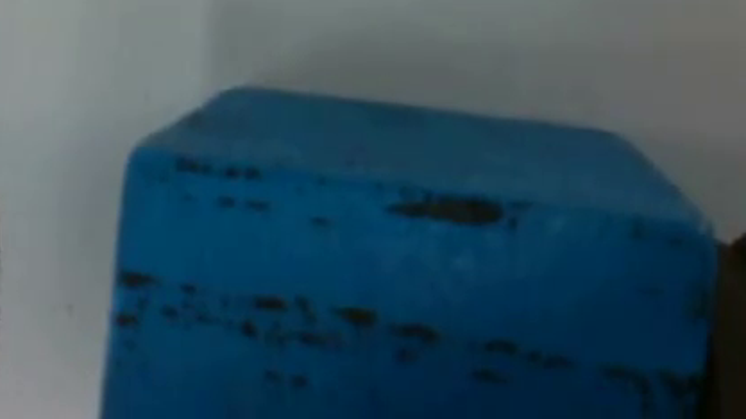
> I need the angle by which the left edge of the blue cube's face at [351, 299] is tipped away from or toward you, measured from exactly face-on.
7° away.
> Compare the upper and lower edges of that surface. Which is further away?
Lower.
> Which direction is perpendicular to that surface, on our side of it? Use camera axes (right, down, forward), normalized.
x=-0.11, y=0.10, z=-0.99
